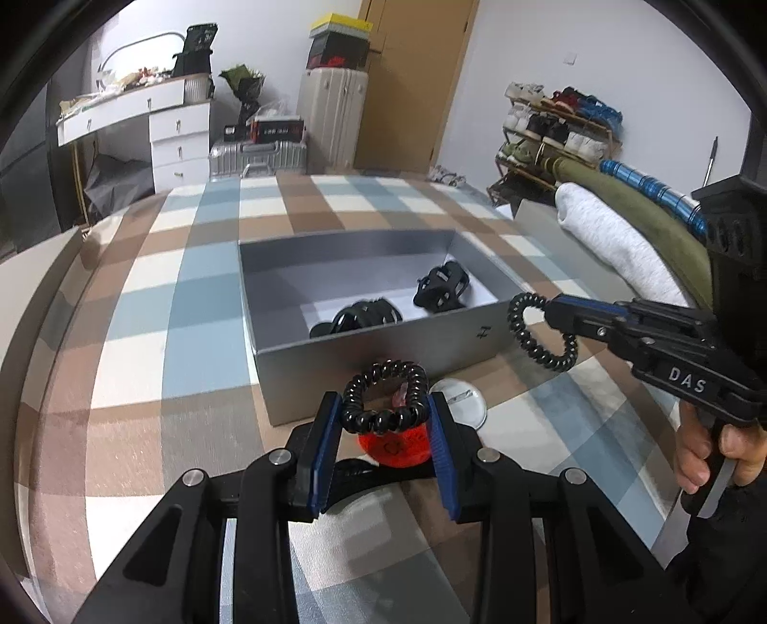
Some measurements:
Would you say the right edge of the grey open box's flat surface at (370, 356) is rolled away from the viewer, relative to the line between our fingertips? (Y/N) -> Y
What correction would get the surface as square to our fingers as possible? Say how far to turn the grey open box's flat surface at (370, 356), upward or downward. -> turn it 33 degrees up
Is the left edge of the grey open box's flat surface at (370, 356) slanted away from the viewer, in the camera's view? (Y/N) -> N
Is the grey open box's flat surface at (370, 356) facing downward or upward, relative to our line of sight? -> down
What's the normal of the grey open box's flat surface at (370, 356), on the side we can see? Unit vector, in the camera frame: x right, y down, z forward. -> (0.44, 0.64, -0.63)
